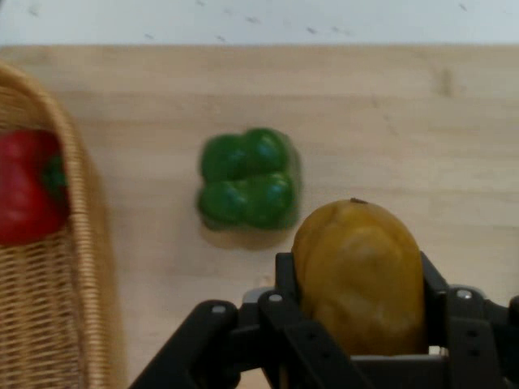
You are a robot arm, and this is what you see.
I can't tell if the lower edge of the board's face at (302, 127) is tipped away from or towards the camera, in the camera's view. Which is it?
Towards.
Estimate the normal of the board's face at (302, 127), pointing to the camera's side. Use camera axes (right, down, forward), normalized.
(-0.16, -0.32, -0.93)
